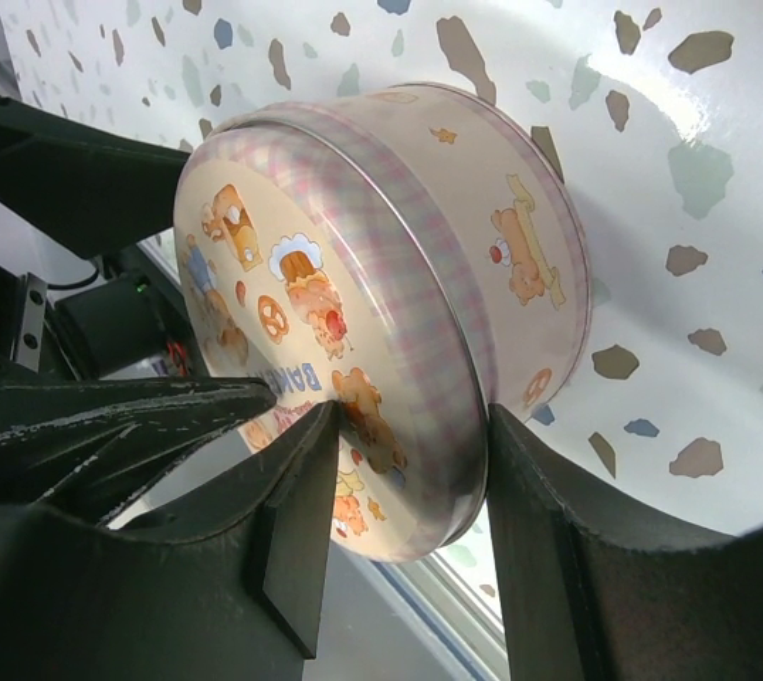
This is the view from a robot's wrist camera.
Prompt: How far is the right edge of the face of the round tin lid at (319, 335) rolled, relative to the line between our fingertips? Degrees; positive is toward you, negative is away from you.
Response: 44

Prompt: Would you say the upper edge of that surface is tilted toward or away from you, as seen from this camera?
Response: toward me

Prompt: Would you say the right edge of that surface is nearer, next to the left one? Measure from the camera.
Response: yes

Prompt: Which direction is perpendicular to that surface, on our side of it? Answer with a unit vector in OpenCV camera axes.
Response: x=-0.73, y=0.39, z=-0.57

